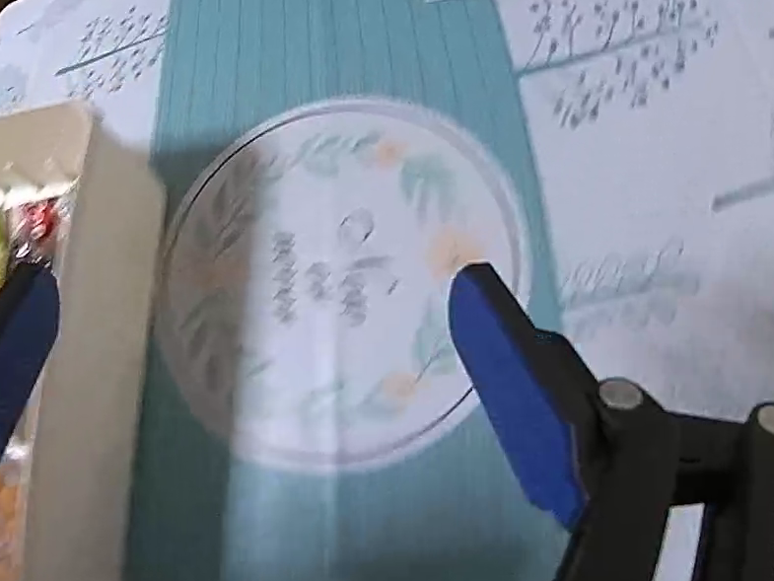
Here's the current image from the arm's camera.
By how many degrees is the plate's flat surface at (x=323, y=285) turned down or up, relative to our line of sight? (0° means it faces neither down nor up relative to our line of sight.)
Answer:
14 degrees up
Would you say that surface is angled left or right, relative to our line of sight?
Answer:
left
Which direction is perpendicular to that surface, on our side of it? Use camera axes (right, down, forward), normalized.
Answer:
[-0.21, -0.21, -0.95]
